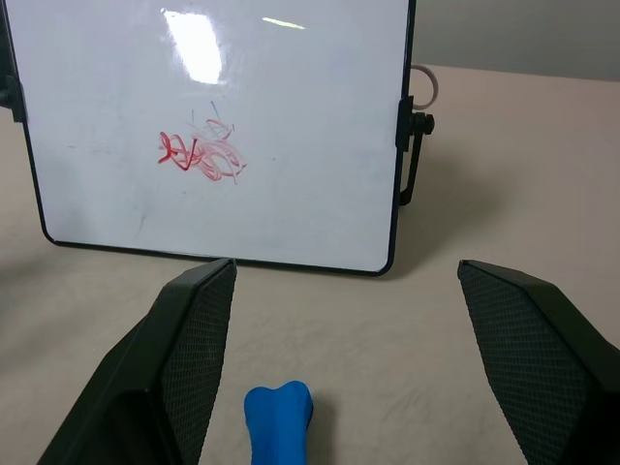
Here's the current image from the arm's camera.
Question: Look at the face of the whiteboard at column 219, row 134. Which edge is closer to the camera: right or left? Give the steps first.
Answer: Normal (right, down, forward): x=-0.18, y=0.27, z=-0.95
Result: right

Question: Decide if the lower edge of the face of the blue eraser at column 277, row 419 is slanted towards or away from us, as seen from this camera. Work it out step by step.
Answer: Normal (right, down, forward): x=-0.17, y=-0.71, z=-0.68
Result: towards

